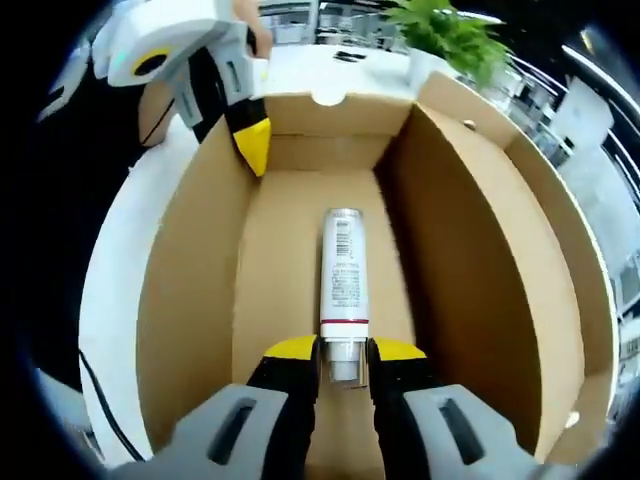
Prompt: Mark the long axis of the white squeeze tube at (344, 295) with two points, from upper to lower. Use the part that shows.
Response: (345, 208) and (342, 381)

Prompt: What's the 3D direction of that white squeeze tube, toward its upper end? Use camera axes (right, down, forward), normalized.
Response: [0.07, -0.86, 0.51]

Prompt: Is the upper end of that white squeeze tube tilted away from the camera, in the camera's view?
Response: Yes

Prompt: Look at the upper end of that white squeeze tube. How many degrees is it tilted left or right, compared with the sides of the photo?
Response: Right by 1 deg

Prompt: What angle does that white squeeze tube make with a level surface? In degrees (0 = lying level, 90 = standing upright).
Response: 0 deg

